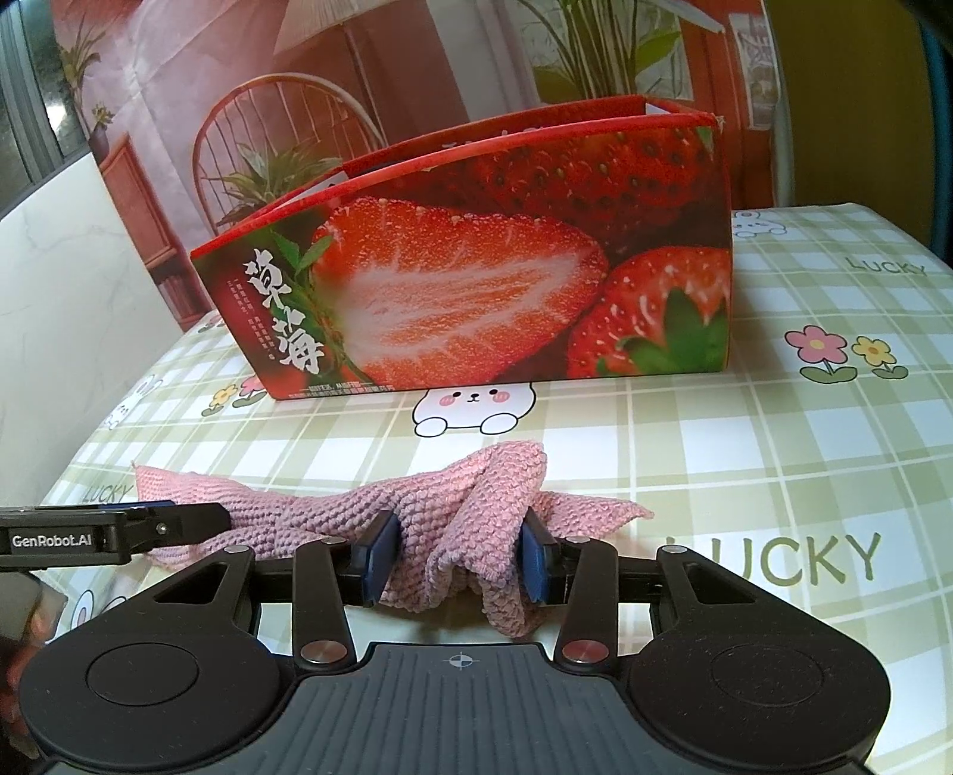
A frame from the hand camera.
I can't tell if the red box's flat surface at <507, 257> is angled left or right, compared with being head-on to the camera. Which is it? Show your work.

Normal (right, down, forward): (-0.23, 0.64, -0.74)
Result: Left.

